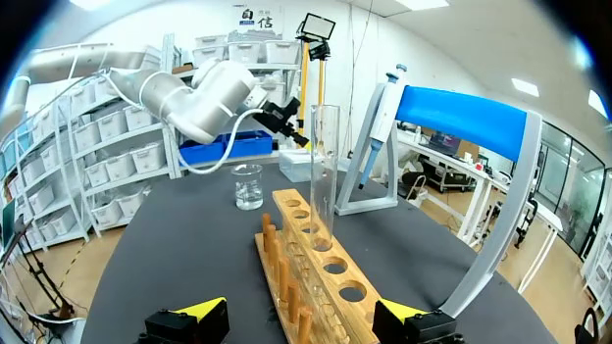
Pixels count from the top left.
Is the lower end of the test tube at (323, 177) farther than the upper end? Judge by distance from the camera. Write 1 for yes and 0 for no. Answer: 1
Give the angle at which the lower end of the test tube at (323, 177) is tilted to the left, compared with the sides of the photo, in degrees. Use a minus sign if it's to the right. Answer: 2
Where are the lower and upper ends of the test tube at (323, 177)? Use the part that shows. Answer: (320, 250) and (325, 105)
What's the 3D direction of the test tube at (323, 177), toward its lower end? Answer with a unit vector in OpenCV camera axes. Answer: [0.00, 0.95, 0.31]
